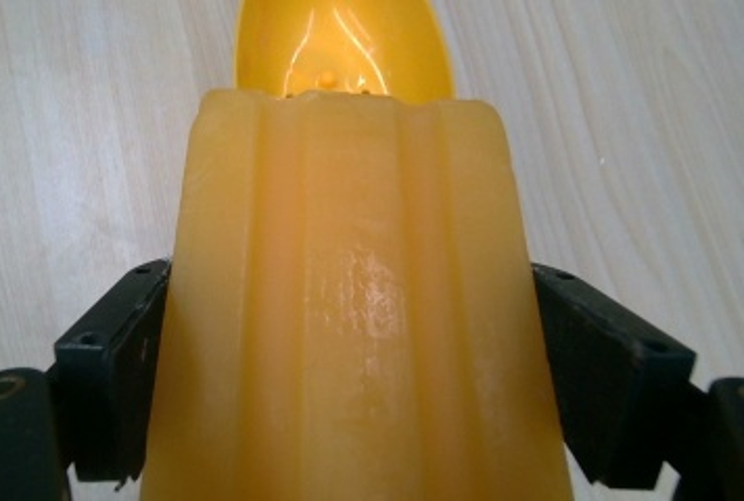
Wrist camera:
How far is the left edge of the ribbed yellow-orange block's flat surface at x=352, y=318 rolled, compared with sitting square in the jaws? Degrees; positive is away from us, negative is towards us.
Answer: 0
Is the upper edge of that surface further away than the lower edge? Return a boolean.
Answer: true
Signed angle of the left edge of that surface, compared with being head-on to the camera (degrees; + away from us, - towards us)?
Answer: -7
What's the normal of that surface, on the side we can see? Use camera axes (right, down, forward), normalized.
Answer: x=0.15, y=-0.32, z=-0.93
